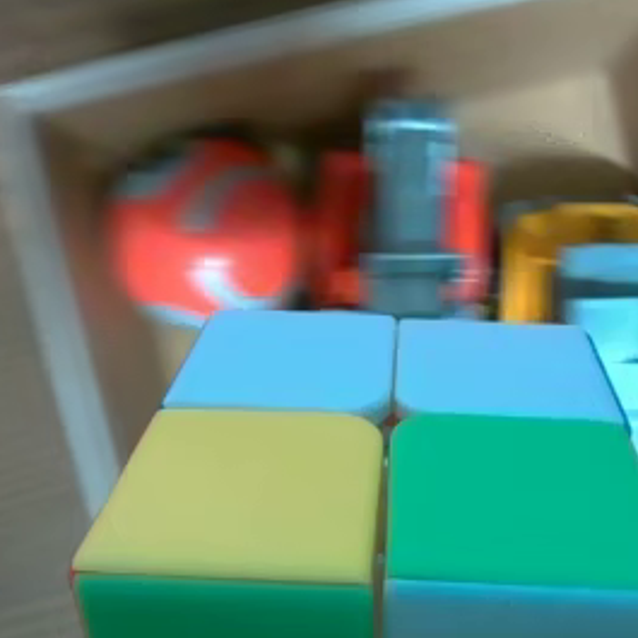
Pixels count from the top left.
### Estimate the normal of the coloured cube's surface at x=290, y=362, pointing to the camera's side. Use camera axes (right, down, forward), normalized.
[-0.01, -0.89, -0.45]

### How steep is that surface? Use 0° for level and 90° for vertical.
62 degrees

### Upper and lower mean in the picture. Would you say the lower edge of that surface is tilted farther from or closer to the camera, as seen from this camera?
Closer

